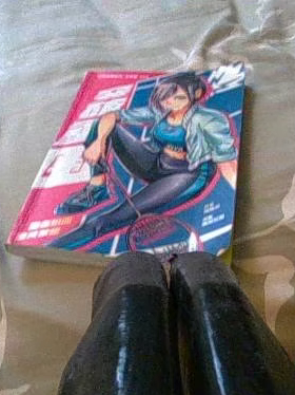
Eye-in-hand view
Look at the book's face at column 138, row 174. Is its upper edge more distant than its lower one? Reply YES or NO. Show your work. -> Normal (right, down, forward): [-0.13, -0.67, -0.73]
Result: YES
